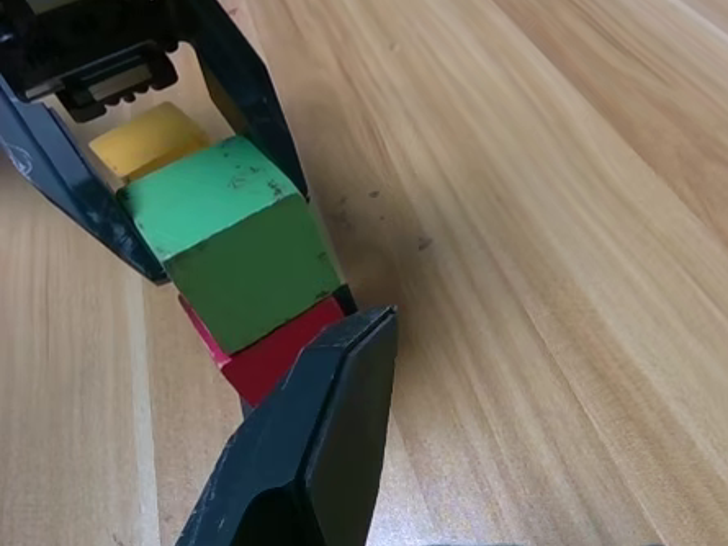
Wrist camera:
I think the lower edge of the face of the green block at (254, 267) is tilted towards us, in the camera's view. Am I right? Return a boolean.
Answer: false
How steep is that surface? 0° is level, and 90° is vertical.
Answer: 86 deg
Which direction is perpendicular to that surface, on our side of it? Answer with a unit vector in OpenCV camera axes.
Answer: (0.46, 0.48, -0.74)
